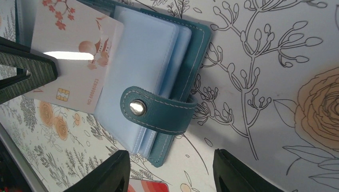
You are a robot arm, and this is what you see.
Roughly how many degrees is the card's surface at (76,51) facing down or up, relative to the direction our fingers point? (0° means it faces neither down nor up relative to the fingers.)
4° down

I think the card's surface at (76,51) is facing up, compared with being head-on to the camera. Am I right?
No

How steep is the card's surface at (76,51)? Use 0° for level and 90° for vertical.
45°

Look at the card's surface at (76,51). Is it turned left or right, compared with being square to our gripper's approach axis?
Right

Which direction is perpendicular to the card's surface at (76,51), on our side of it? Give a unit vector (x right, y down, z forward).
(0.13, 0.48, -0.87)

